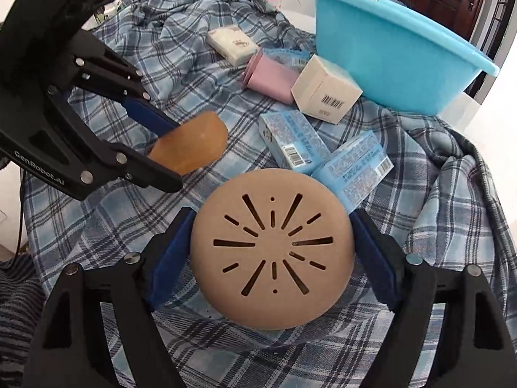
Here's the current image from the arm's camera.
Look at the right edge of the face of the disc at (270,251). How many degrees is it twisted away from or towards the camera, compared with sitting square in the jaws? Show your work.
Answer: Normal (right, down, forward): (-0.03, -0.39, -0.92)
Line between the fingertips: (1.00, 0.01, -0.05)
Result: 1° away from the camera
